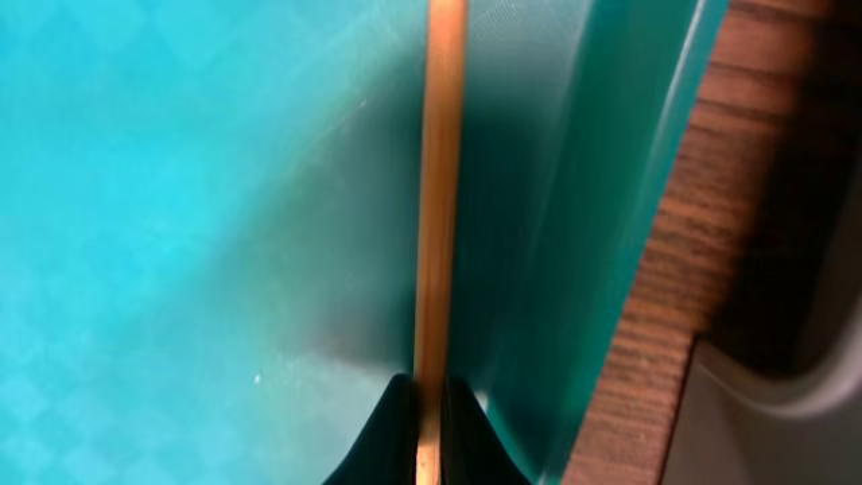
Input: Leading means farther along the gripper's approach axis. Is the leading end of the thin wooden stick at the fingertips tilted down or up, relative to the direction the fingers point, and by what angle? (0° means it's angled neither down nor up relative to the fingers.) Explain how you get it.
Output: Ends: upper (447, 0); lower (425, 484)
Axis, lower to upper (right, down, forward): (0.04, -0.99, -0.15)
Fingers: (0.00, -0.42, 0.91)
Result: 74 degrees up
